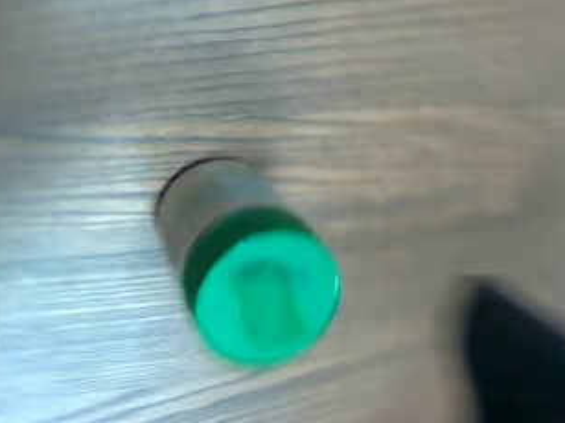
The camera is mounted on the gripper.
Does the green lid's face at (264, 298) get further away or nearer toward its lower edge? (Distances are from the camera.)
Further away.
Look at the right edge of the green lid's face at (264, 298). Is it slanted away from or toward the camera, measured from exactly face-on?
Away.
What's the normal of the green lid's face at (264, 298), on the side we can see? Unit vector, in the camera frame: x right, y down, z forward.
(0.36, 0.43, -0.82)
